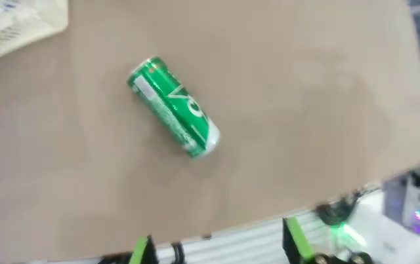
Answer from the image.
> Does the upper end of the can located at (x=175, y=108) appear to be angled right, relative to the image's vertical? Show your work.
Ends: upper (x=139, y=64); lower (x=211, y=151)
Result: No
